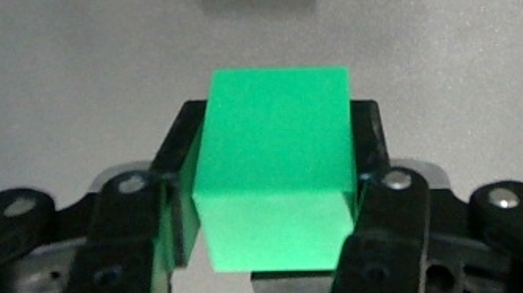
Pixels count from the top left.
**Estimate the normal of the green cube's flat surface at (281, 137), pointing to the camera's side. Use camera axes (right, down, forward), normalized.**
x=-0.09, y=-0.56, z=-0.83

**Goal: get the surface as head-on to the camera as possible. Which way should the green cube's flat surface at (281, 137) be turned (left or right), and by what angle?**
Turn it right by 4°

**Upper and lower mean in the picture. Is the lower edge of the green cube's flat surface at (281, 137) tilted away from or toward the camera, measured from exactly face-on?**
Toward the camera

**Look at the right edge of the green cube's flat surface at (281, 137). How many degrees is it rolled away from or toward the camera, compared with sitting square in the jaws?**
0°

